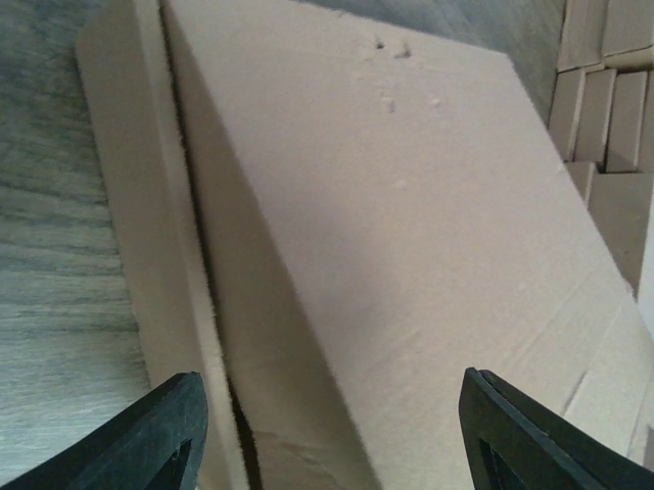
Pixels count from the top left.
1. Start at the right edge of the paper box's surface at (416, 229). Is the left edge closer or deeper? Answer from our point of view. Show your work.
Normal (right, down, forward): [0.62, -0.29, -0.73]
Result: Closer.
